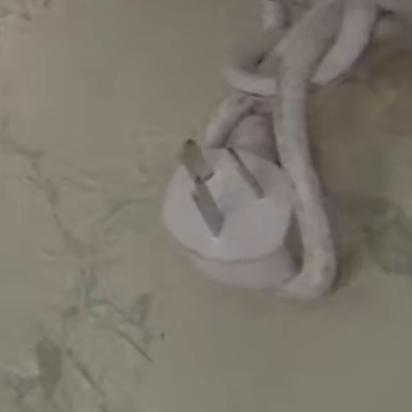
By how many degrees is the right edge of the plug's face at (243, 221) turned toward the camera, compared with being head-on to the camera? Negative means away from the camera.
16
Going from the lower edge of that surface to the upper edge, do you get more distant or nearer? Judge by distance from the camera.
more distant
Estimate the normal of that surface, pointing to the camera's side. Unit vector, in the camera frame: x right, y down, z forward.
[-0.26, -0.45, -0.85]
